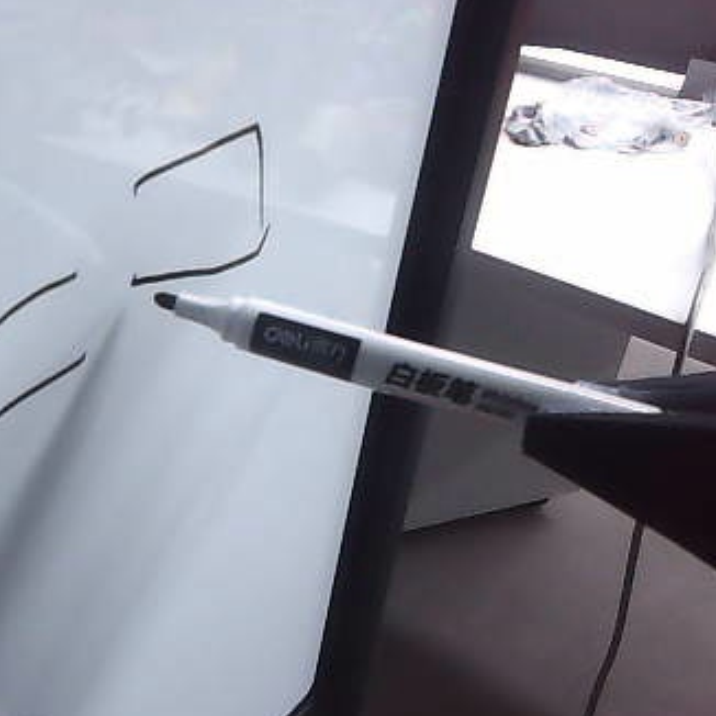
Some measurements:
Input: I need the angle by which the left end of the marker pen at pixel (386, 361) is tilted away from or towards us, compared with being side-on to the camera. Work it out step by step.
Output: Ends: left (153, 301); right (654, 429)
Axis, right to left (right, down, forward): x=-0.96, y=-0.26, z=0.10
Result: Away from us by 5 degrees.
